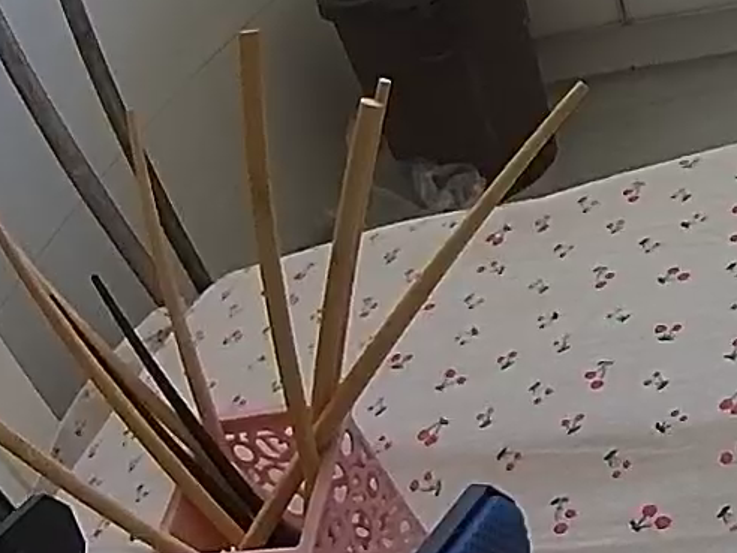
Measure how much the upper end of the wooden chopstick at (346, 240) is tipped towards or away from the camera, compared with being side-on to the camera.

24 degrees towards.

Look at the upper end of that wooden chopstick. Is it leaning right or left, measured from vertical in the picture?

Right.

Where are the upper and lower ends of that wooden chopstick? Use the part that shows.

(379, 76) and (324, 406)

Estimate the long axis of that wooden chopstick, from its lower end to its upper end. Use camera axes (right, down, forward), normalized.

x=0.16, y=-0.89, z=-0.42

